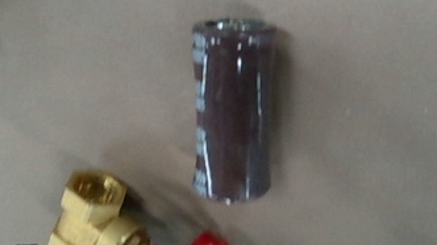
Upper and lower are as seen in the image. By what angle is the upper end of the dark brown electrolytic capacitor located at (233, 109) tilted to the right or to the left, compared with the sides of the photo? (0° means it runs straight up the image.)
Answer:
0 deg.
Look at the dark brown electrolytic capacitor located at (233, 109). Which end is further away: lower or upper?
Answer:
Lower.
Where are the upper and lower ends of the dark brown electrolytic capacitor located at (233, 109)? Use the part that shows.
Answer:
(234, 18) and (232, 202)
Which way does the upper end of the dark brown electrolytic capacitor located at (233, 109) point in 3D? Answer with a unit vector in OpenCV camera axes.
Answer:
[0.00, -0.95, -0.31]
